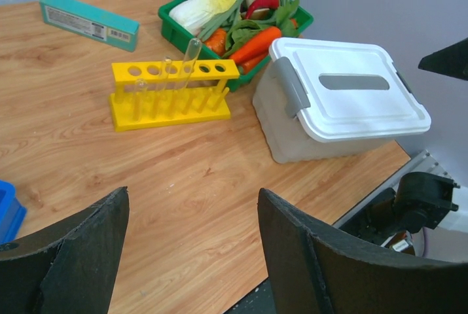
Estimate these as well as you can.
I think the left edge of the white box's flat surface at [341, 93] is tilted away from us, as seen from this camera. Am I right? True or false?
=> false
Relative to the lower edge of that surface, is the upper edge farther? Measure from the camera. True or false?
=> true
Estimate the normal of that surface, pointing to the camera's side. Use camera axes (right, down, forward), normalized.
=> x=0.38, y=-0.45, z=-0.81
